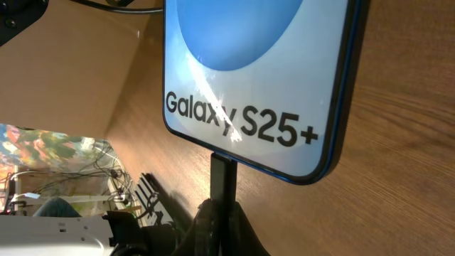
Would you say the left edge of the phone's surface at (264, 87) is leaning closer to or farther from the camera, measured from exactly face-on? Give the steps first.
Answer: Normal (right, down, forward): (-0.67, 0.10, -0.73)
Result: Farther from the camera.
